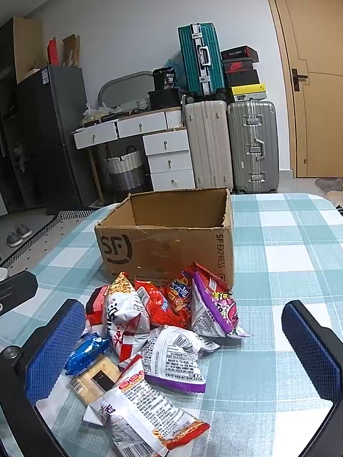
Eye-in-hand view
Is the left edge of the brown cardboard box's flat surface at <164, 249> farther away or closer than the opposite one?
farther away
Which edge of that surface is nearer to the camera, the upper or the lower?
the upper edge
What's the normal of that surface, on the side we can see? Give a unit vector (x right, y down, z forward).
x=-0.34, y=0.42, z=-0.84
